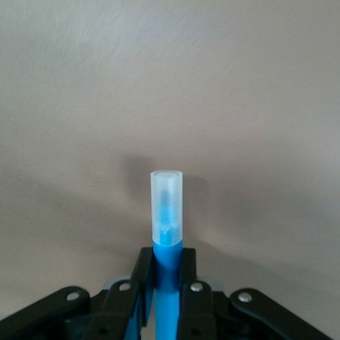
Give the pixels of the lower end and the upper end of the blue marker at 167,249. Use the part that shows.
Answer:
167,339 and 168,171
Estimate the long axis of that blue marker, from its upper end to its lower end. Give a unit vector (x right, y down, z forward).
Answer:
x=-0.01, y=0.99, z=0.14
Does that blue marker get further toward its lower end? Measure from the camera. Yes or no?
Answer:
yes
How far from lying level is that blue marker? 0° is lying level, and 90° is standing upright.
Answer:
4 degrees
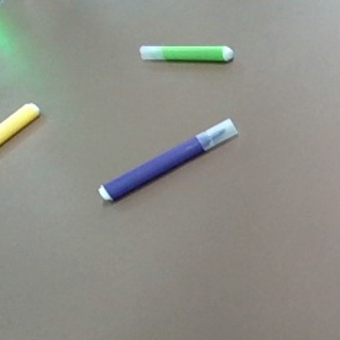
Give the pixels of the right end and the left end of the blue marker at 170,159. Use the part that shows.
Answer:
234,125 and 101,196
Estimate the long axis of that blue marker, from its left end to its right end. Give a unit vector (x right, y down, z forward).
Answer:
x=0.86, y=-0.51, z=-0.04
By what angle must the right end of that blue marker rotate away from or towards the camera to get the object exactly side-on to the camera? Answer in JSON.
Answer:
{"turn": "away", "degrees": 2}
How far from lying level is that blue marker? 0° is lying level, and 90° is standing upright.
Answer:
1 degree
